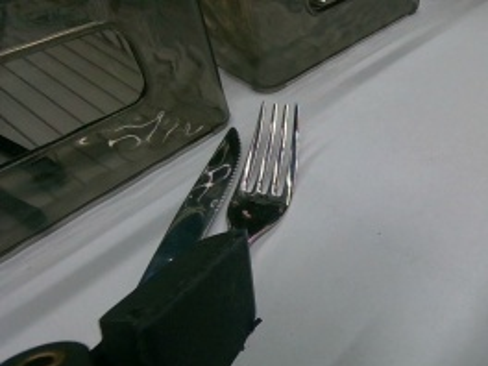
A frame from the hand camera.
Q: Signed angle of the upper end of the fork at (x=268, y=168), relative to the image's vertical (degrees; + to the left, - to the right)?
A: -13
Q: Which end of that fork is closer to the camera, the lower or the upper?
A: the lower end
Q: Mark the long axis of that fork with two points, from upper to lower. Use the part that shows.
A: (x=283, y=100) and (x=253, y=235)
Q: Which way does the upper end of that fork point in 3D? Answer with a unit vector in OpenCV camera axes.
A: x=0.19, y=-0.70, z=0.68
